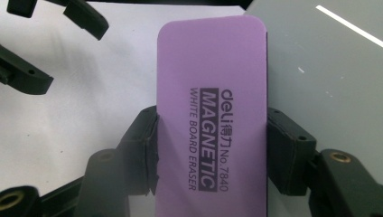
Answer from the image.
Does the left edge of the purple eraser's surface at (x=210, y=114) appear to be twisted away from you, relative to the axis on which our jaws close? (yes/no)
yes
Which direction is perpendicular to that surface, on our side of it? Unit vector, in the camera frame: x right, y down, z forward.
x=-0.18, y=-0.04, z=-0.98
